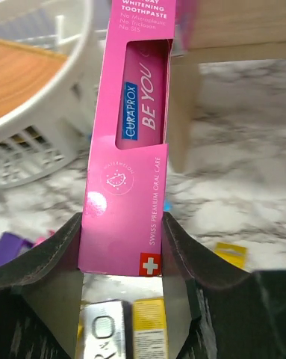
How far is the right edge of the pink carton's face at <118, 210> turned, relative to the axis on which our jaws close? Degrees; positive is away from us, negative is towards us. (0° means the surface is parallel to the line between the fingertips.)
4

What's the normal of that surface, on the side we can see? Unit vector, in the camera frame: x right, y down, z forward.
(0.10, -0.21, -0.97)

